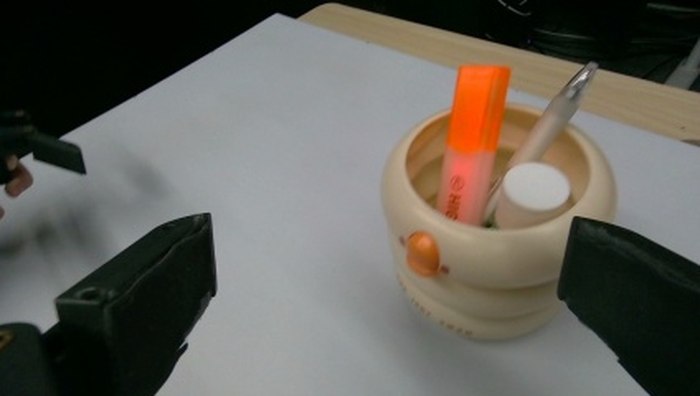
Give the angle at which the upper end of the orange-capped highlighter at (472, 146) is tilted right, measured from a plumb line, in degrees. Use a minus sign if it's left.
6
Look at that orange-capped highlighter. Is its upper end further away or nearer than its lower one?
Nearer
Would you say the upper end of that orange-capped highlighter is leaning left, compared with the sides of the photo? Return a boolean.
False
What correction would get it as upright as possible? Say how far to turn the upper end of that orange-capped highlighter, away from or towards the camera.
Turn it 30° towards the camera
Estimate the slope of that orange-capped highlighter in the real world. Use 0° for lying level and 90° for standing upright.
59°
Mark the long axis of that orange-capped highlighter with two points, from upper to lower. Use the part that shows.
(487, 65) and (458, 221)
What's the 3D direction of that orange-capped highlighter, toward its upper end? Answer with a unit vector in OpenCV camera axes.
x=0.05, y=-0.92, z=-0.39
